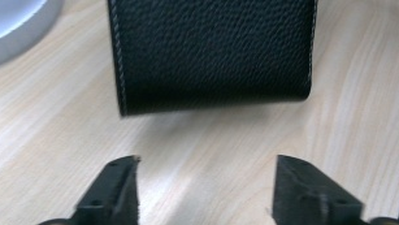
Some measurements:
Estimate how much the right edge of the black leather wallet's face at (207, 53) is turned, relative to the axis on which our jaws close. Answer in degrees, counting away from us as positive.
12
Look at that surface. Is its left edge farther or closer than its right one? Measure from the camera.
closer
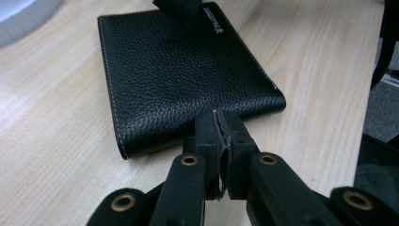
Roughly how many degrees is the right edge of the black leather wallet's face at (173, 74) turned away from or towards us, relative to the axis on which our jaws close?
away from us by 3 degrees
